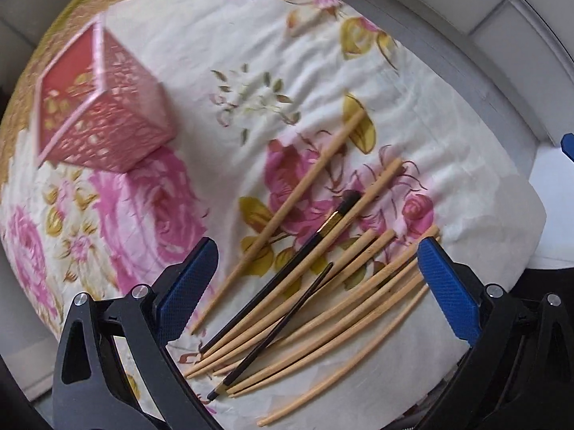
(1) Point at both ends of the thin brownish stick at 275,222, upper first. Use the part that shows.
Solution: 362,109 and 190,333
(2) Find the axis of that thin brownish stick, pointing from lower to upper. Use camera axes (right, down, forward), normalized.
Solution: x=0.61, y=-0.79, z=-0.07
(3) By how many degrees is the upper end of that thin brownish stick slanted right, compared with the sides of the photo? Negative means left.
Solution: 38
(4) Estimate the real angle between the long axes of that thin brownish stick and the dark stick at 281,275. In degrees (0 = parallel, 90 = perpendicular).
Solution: 5°
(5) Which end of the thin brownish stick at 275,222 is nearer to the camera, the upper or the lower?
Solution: the upper end
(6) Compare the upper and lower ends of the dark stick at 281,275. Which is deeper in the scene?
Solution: the lower end
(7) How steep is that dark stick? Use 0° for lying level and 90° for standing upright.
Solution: 0°
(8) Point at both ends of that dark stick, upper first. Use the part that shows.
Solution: 358,191 and 200,352
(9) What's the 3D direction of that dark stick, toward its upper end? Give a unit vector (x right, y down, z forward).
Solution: x=0.67, y=-0.73, z=-0.08
